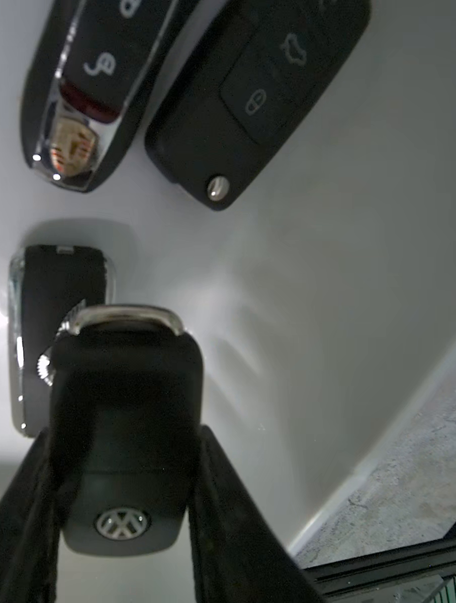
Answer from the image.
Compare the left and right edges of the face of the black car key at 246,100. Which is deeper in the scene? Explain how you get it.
Normal (right, down, forward): (0.43, 0.39, -0.82)
Result: Right
